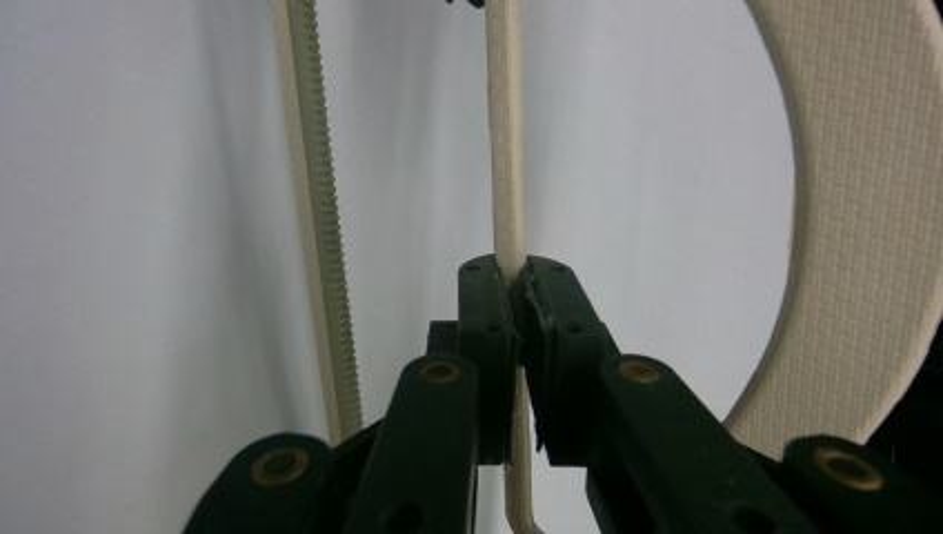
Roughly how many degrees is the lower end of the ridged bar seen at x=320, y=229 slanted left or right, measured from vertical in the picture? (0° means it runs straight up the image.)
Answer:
7° right
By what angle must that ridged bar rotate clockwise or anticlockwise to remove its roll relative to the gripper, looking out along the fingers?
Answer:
Turn it 5° clockwise
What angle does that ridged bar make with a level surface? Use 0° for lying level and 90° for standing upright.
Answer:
1°
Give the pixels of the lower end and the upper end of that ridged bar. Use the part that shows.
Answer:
x=347, y=439 and x=291, y=0
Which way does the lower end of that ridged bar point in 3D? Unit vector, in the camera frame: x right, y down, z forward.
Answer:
(0.09, 0.99, 0.14)
